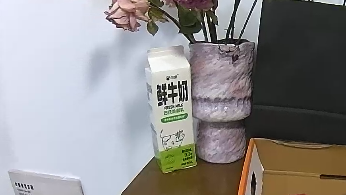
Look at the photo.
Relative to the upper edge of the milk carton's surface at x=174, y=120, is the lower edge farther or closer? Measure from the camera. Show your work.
Normal (right, down, forward): x=0.24, y=0.20, z=-0.95
Result: Farther.
